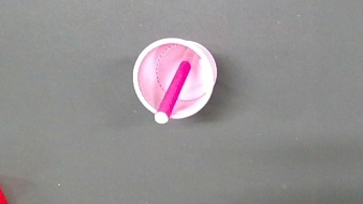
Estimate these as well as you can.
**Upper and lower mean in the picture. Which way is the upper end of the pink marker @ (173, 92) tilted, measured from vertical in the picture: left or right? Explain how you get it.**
Ends: upper (187, 61); lower (158, 123)
Result: Right.

